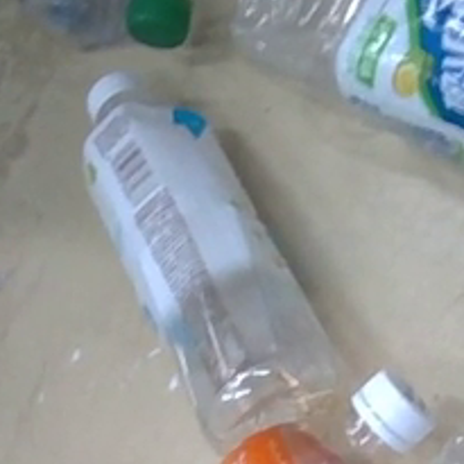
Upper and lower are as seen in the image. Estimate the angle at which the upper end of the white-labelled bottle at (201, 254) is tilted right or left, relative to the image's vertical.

28 degrees left

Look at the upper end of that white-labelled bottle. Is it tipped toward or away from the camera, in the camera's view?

away from the camera

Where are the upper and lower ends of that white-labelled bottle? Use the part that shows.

(108, 75) and (288, 421)

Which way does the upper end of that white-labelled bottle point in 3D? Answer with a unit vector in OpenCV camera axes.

(-0.40, -0.69, 0.61)

